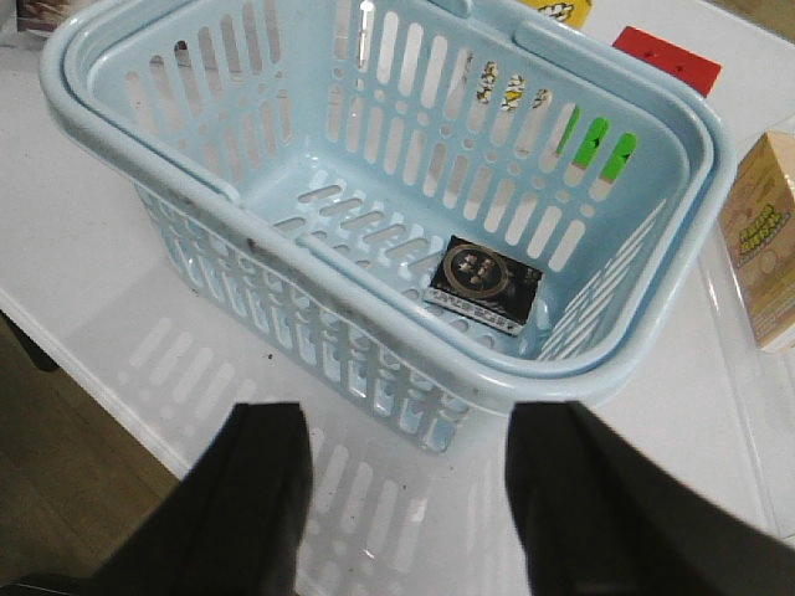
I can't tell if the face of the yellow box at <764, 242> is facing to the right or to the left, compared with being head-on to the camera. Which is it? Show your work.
Normal (right, down, forward): [-0.99, -0.12, -0.10]
Result: to the left

